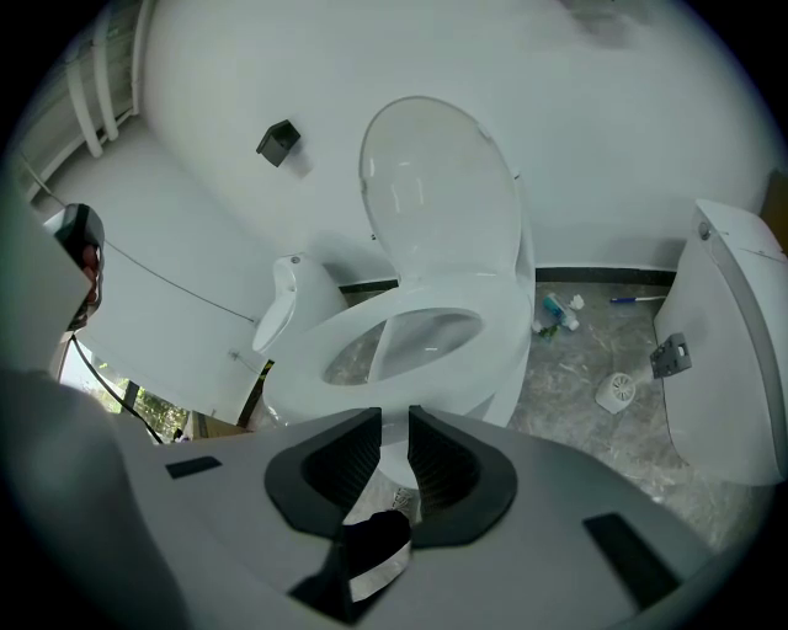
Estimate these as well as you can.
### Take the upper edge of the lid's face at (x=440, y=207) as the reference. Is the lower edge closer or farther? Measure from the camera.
farther

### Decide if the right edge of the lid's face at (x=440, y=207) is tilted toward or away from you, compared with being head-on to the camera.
toward me

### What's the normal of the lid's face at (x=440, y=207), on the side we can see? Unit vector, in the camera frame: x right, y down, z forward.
x=-0.46, y=0.69, z=-0.56

